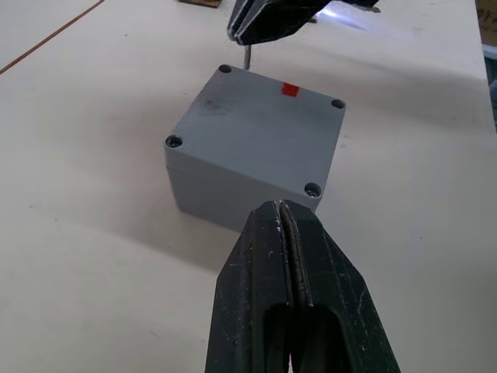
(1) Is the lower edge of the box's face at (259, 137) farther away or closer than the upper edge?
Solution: Closer.
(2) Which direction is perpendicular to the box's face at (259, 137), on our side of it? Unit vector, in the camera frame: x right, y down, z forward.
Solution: [0.11, -0.56, -0.82]
